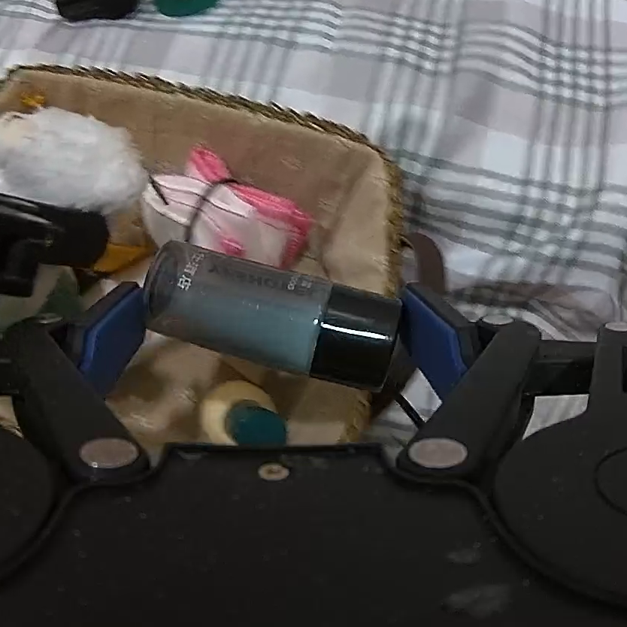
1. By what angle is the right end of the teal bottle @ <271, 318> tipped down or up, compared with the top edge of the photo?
down by 15°
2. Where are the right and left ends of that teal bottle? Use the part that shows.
<399, 350> and <144, 281>
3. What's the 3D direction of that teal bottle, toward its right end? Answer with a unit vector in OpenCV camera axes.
x=0.97, y=0.25, z=-0.06
